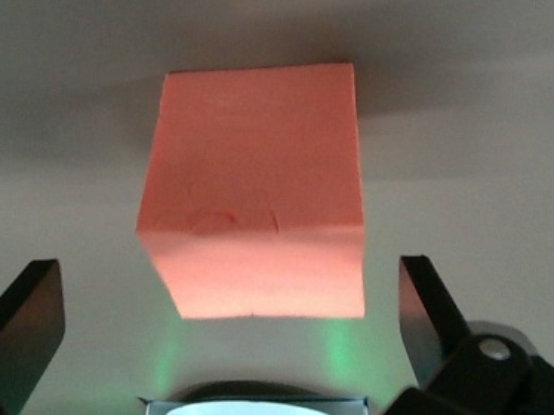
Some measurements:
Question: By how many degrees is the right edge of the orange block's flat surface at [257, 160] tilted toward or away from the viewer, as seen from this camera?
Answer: 9 degrees toward

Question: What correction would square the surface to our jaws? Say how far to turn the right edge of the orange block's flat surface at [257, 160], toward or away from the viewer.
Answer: turn it 6 degrees away from the viewer

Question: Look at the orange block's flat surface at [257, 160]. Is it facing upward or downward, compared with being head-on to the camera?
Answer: up

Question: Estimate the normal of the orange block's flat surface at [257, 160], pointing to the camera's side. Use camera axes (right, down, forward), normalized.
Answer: x=-0.10, y=-0.50, z=-0.86

